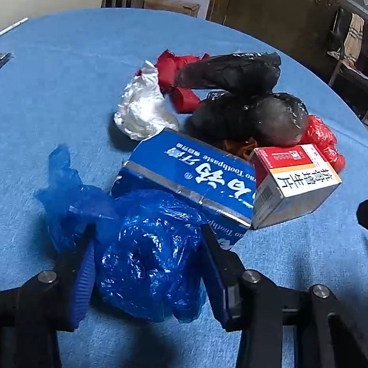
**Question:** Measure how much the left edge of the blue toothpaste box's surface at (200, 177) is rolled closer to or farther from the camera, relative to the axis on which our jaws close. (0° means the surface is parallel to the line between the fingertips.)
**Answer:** closer to the camera by 6°

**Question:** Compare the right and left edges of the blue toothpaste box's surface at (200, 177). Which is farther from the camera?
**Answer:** the right edge

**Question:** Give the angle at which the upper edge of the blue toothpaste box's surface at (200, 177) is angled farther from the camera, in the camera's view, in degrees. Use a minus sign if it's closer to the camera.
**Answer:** 41

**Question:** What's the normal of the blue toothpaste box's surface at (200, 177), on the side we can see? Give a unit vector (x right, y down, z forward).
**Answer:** [0.24, -0.61, -0.76]

